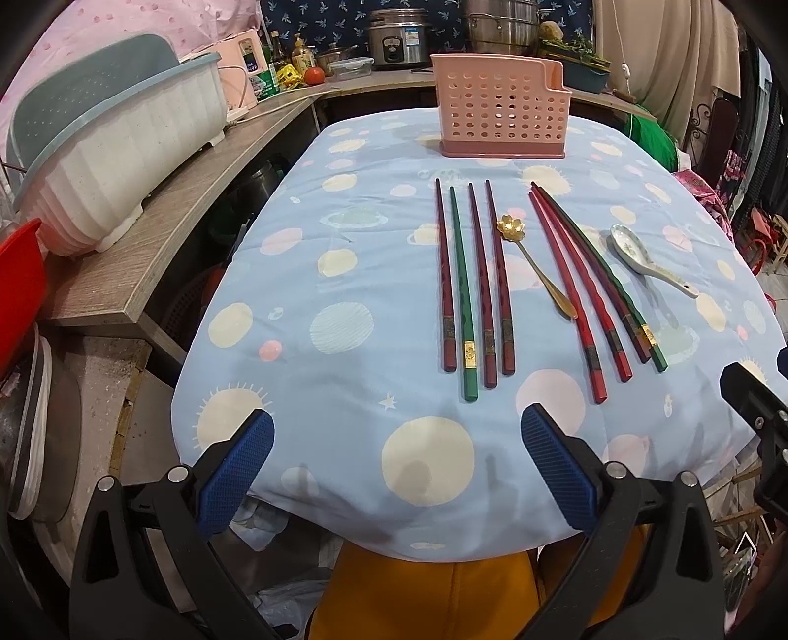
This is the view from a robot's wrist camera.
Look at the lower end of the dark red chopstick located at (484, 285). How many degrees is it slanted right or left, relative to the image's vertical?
Right by 6°.

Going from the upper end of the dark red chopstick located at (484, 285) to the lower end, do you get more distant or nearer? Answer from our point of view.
Nearer.

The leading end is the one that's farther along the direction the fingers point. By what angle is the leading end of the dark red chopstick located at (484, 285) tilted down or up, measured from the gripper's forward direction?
Up by 39°.

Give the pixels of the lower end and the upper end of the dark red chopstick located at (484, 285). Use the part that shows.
(491, 388) and (470, 183)

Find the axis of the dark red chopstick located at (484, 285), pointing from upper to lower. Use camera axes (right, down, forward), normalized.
(-0.12, 0.81, -0.58)

